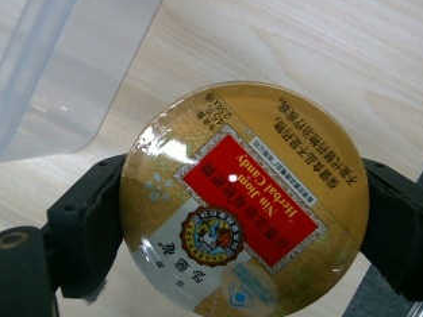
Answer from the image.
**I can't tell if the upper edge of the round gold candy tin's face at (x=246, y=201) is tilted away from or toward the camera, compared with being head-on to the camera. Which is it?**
toward

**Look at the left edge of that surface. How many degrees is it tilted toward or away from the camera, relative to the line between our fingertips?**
away by 2 deg

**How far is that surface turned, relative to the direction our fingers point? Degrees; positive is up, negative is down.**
12

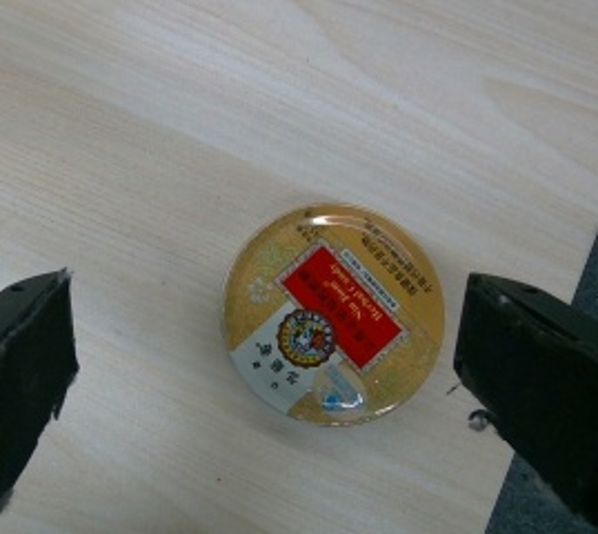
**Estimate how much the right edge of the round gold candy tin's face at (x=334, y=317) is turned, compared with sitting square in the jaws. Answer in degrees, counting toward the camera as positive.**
0

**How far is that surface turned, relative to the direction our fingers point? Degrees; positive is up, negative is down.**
23

